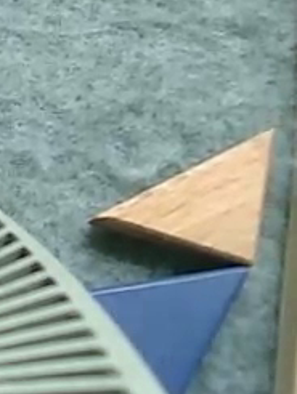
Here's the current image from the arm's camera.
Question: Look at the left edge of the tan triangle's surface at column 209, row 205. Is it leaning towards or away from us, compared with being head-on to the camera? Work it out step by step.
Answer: Normal (right, down, forward): [0.32, -0.29, -0.90]
Result: towards

